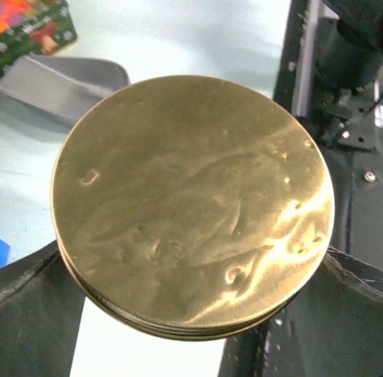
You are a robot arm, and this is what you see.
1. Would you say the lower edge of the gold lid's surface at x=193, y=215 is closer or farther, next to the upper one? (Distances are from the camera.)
closer
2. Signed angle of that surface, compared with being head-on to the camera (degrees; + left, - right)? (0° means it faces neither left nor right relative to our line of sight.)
-3
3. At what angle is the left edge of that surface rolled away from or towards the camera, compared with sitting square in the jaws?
3 deg towards
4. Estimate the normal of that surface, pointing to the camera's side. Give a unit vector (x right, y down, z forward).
(0.05, -0.44, -0.90)
